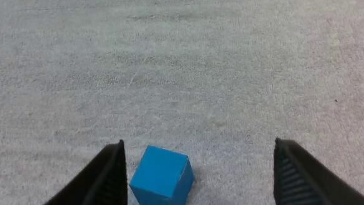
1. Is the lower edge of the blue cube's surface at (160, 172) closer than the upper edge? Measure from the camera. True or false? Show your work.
Normal (right, down, forward): x=-0.14, y=-0.64, z=-0.75
Result: true
